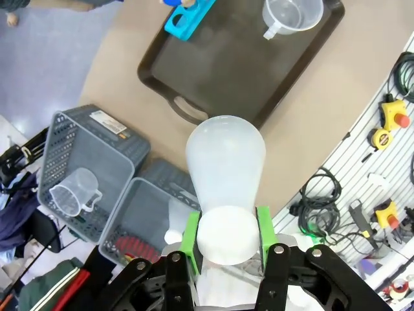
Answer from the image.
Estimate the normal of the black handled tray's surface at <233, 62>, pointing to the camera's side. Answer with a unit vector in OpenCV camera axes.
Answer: x=-0.14, y=0.40, z=-0.91
